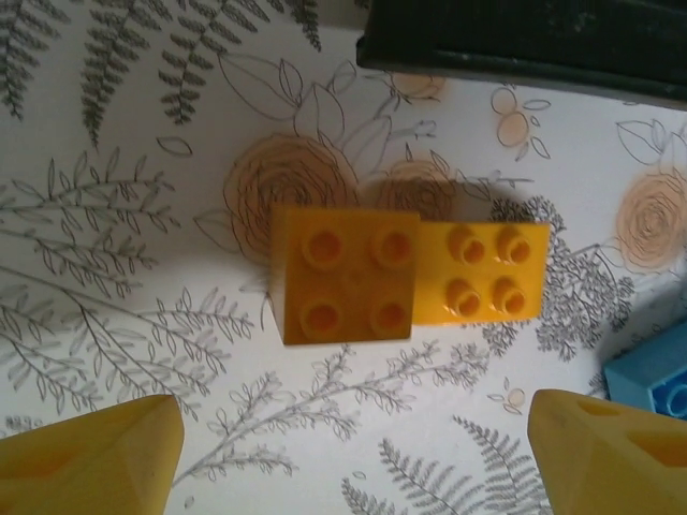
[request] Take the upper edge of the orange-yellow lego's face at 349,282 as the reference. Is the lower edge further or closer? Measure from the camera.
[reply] Further.
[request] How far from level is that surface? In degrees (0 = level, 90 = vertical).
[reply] 2 degrees.
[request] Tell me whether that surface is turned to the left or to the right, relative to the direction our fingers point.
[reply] To the right.
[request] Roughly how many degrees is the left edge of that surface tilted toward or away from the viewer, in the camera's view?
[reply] Toward the viewer by 15 degrees.
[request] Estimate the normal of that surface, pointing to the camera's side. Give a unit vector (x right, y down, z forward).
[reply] [0.23, 0.17, -0.96]
